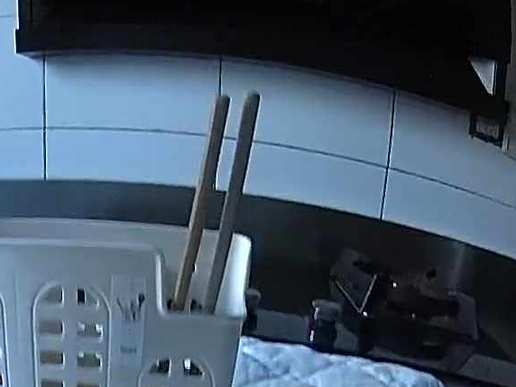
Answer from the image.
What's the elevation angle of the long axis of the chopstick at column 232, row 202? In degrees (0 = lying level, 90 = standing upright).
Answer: 63°
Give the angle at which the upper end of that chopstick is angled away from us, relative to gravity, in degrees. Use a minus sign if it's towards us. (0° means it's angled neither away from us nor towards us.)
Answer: -27
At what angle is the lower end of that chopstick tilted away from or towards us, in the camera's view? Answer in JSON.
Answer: {"direction": "away", "degrees": 35}
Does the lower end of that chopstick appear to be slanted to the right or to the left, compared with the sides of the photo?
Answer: Left
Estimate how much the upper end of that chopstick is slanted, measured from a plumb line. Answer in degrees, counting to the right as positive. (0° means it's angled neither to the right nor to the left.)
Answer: 6
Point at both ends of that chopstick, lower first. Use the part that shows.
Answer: column 207, row 313 and column 253, row 91
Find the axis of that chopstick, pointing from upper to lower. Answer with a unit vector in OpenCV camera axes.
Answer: [-0.22, 0.82, 0.52]
